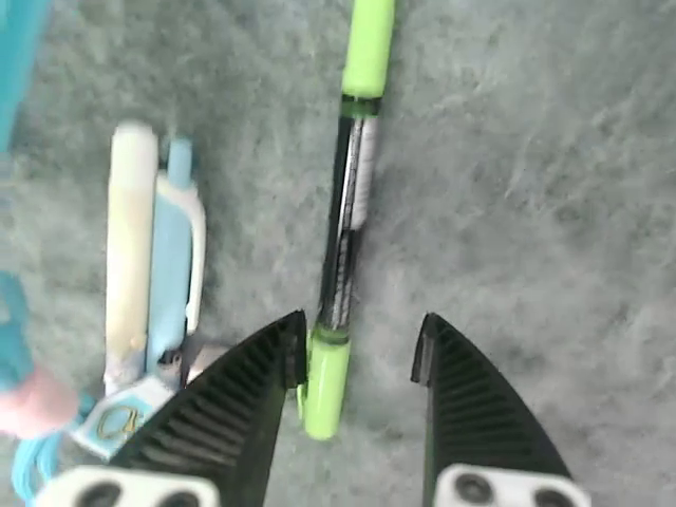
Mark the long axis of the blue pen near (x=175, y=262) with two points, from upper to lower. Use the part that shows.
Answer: (x=184, y=138) and (x=164, y=389)
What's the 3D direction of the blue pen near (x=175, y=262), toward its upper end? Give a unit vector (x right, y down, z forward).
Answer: [0.20, -0.91, -0.37]
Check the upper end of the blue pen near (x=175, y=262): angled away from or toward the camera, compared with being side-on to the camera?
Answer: Toward.
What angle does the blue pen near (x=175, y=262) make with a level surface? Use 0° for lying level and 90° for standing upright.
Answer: 3°.
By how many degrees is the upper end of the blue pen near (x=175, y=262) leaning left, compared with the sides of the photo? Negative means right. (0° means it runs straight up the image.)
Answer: -5
